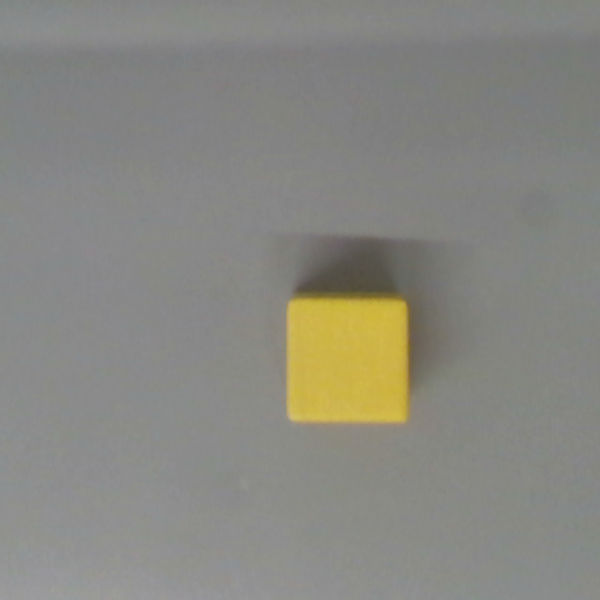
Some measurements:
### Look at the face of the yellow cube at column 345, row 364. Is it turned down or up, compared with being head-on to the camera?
down

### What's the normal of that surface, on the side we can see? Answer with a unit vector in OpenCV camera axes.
(-0.01, 0.10, -0.99)

